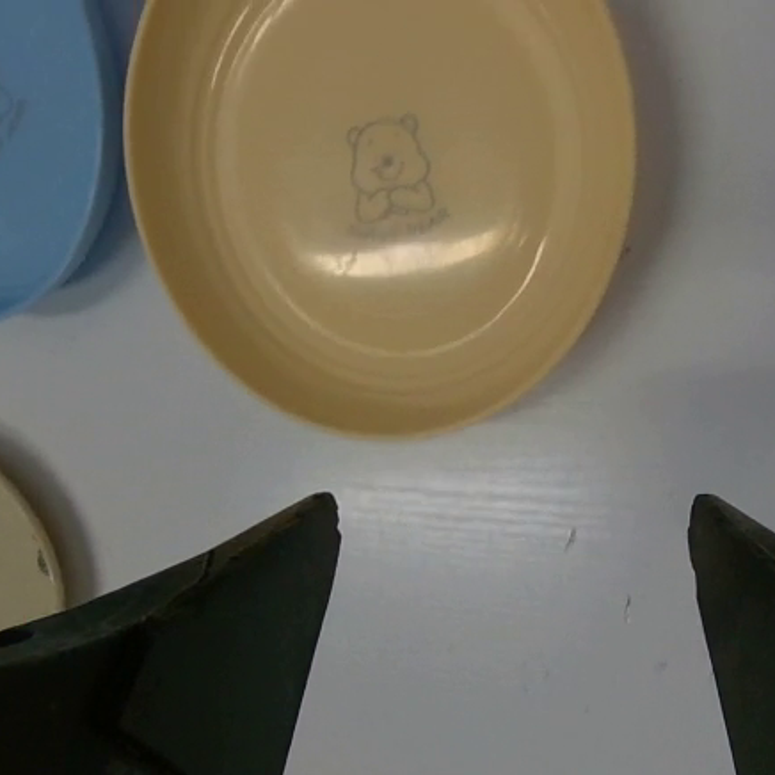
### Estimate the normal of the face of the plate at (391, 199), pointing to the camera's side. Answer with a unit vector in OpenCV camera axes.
[-0.48, 0.19, -0.86]

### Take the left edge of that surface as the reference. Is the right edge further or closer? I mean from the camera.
Closer

